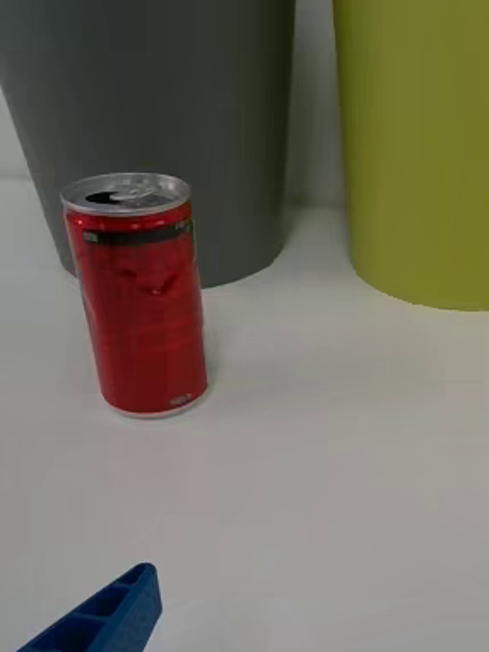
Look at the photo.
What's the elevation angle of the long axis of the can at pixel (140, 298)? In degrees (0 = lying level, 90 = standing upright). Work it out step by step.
Ends: lower (159, 416); upper (120, 173)
Axis, upper to lower (right, down, forward): x=0.05, y=0.88, z=0.47
Up: x=-0.05, y=-0.88, z=-0.48
Result: 90°.
